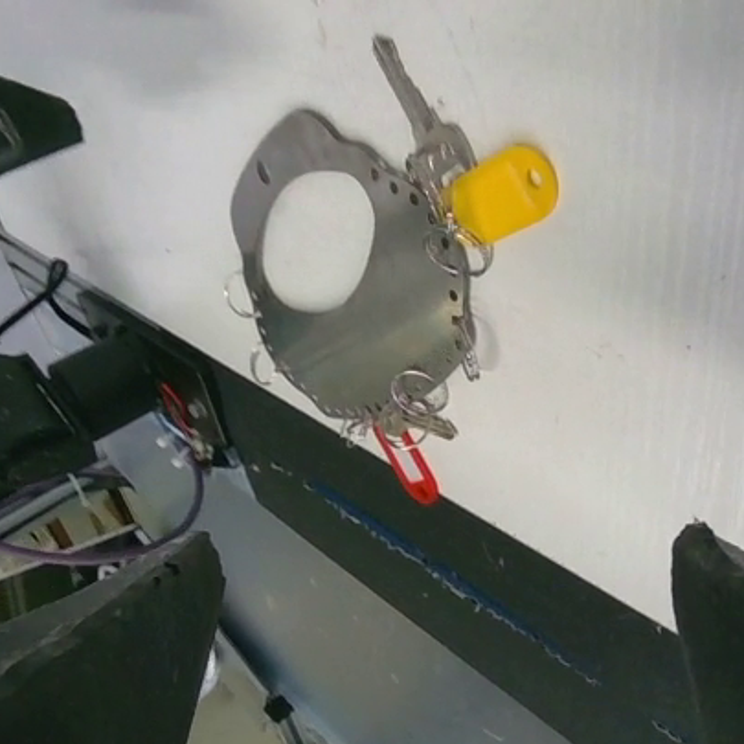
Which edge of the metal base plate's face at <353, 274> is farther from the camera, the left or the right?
left
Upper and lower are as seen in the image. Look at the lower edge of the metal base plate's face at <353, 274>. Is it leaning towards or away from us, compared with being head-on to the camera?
away
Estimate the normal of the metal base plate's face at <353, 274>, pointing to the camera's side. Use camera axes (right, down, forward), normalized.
(-0.77, 0.43, -0.48)
